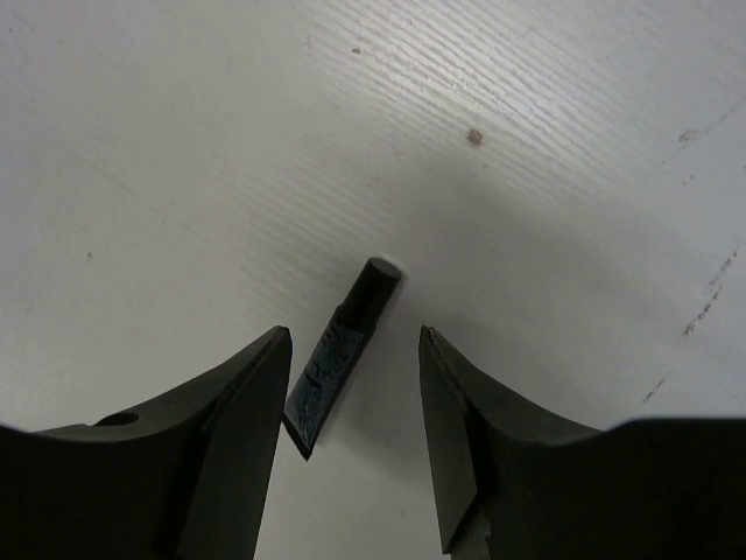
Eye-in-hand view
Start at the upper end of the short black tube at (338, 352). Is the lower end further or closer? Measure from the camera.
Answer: Further.
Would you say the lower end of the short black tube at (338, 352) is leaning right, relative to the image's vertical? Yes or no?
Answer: No.
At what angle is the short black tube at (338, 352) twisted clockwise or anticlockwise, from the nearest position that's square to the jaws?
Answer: Clockwise by 30 deg.
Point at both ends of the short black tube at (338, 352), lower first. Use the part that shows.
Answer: (286, 449) and (387, 261)
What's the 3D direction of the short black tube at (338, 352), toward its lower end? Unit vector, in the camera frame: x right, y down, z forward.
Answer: [-0.45, 0.85, 0.28]
